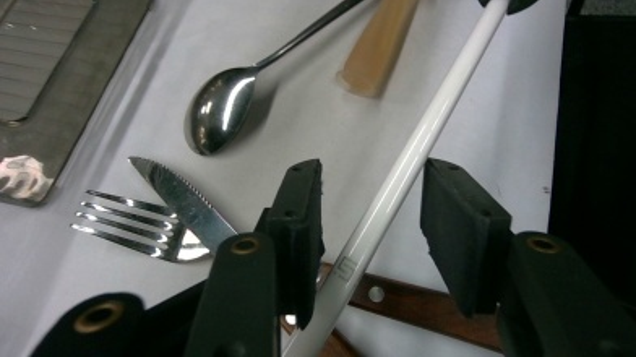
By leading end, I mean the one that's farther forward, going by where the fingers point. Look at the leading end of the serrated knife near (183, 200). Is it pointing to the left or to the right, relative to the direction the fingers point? Left.
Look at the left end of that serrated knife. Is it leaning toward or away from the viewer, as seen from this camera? Away.
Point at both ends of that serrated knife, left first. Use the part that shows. (135, 154) and (227, 243)
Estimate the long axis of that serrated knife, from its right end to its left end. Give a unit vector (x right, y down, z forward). (-0.74, -0.59, 0.32)
